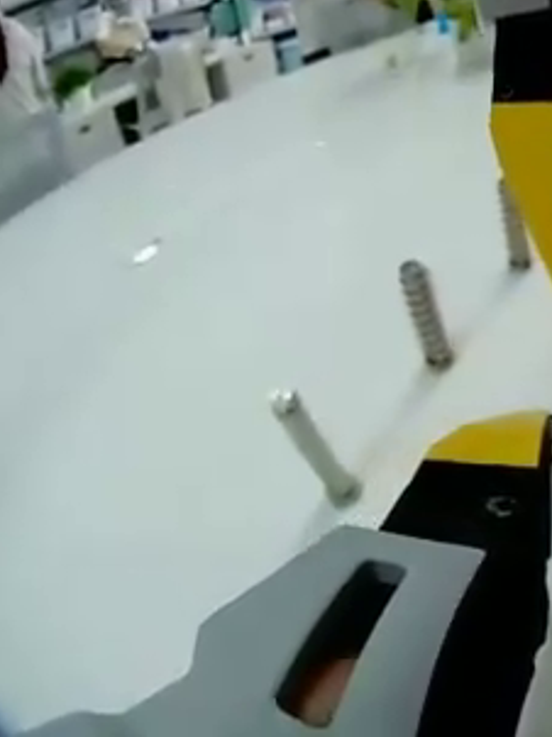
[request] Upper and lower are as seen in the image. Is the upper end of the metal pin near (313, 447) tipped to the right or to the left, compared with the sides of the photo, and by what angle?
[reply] 34 degrees to the left
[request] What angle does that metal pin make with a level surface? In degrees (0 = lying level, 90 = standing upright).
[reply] 89 degrees
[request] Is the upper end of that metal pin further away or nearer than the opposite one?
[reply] nearer
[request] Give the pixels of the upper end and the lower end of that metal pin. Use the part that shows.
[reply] (278, 391) and (352, 502)
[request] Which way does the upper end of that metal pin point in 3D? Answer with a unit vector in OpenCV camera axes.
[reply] [-0.38, -0.71, -0.59]
